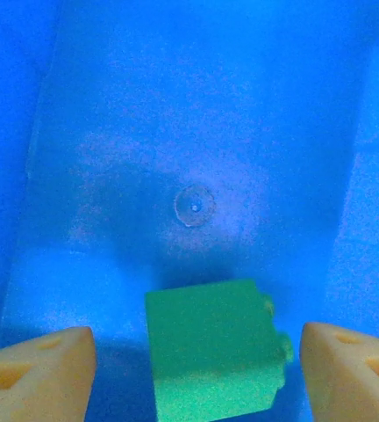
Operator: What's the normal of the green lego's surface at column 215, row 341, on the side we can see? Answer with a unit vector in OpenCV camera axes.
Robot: x=0.02, y=-0.69, z=-0.72
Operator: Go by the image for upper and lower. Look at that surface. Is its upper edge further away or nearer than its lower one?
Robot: Further away
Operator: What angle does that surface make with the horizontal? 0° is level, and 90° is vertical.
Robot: 46°
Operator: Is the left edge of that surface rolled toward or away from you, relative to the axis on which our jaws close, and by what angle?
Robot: Toward by 3°
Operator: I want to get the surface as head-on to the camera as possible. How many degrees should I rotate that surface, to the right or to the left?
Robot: Turn it left by 5°
